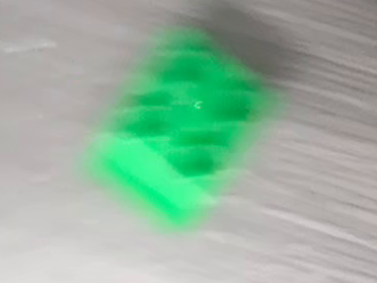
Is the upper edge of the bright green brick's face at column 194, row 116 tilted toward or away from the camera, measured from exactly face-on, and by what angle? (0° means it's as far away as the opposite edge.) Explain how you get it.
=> Normal (right, down, forward): [-0.09, 0.04, -0.99]
Result: 0°
